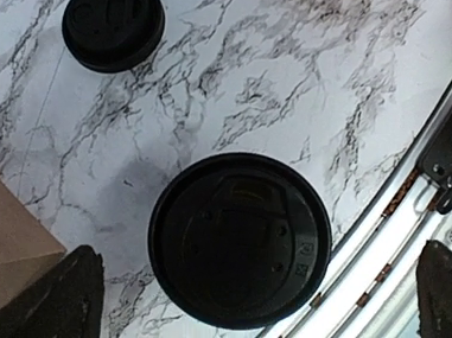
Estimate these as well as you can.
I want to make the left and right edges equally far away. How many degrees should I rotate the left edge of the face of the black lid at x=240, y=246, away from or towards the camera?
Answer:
0°
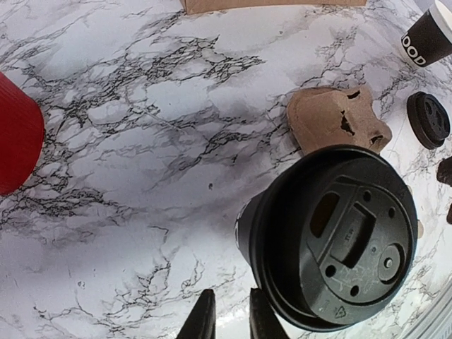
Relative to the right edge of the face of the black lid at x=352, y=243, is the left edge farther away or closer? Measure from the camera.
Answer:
Closer
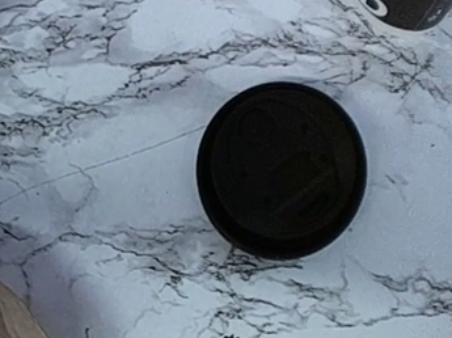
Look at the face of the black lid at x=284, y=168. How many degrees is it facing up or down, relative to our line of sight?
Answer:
Up by 12°
